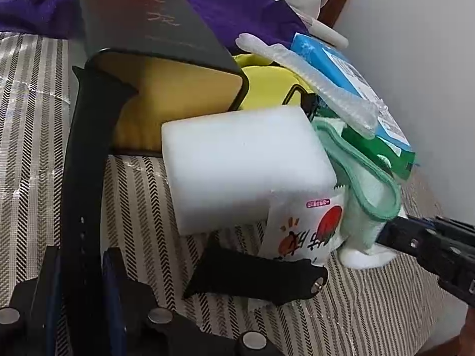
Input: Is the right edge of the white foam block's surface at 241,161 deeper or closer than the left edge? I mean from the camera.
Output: Deeper
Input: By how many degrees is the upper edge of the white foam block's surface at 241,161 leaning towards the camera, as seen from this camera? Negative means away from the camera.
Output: -19
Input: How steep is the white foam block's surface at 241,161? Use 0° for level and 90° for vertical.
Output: 34°
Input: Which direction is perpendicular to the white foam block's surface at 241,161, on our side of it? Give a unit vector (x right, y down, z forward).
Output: x=0.14, y=-0.27, z=-0.95
